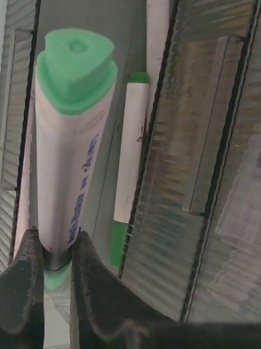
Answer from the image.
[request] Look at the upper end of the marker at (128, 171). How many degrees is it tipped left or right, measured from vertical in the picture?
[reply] right by 7°
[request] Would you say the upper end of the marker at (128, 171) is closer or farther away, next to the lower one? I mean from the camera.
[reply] closer
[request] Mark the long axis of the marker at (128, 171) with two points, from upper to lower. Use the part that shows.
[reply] (140, 72) and (115, 266)
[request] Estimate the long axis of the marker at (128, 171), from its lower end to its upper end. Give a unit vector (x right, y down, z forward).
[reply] (0.12, -0.98, -0.14)
